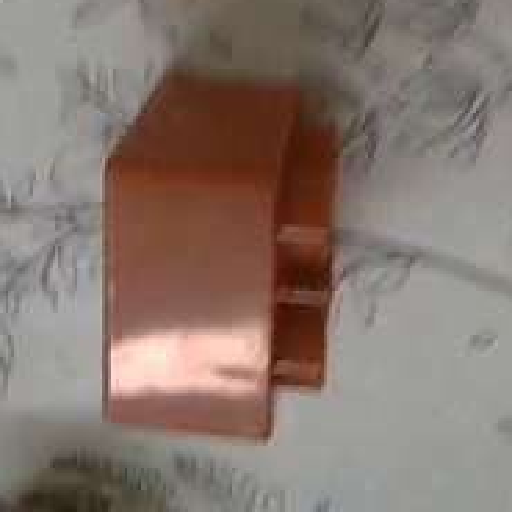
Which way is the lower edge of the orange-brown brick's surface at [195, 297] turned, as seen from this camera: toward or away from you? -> Away.
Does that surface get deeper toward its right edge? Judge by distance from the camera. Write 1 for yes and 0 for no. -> 0
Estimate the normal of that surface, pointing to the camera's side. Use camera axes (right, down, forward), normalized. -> [-0.16, 0.43, -0.89]
